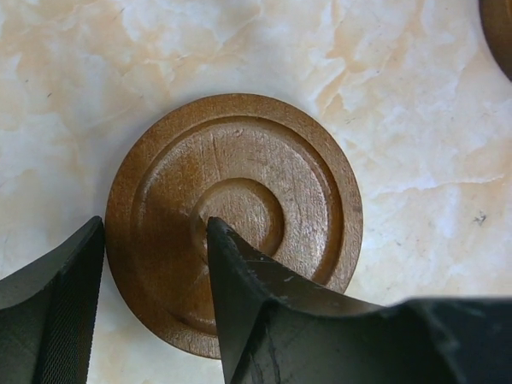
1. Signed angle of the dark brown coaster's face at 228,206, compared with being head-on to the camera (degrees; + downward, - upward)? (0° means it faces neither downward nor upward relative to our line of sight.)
6
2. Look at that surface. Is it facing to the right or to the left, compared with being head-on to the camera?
To the right.
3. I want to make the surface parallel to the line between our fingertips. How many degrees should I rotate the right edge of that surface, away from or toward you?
Turn it toward me by 5 degrees.
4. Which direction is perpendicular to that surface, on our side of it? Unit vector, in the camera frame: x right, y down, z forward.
[0.34, 0.07, -0.94]
